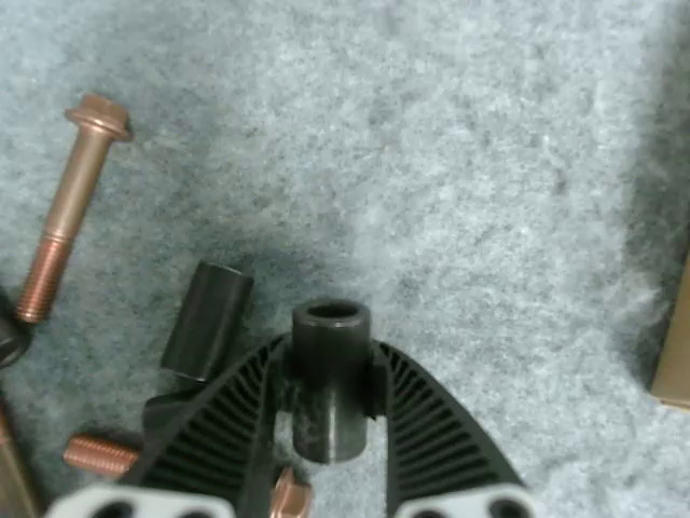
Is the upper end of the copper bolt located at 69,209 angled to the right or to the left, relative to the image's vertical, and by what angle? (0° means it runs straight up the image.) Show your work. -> Ends: upper 109,100; lower 29,322
Result: to the right by 20 degrees
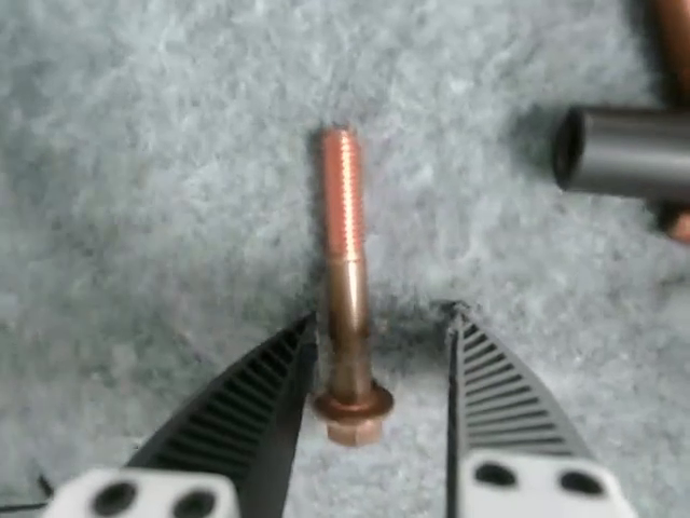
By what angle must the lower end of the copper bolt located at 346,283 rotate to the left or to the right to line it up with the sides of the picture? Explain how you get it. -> Ends: lower 355,445; upper 338,127
Result: turn it to the left by 3 degrees
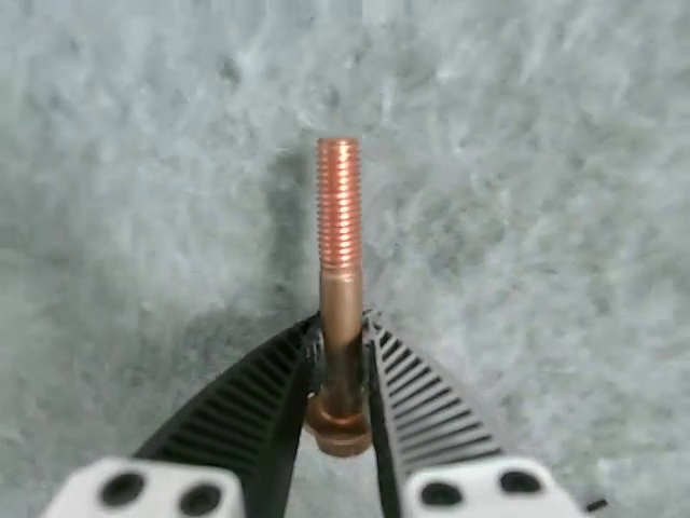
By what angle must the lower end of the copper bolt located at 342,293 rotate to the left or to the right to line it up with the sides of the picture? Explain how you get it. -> Ends: lower 345,456; upper 338,138
Result: turn it to the left by 1 degree
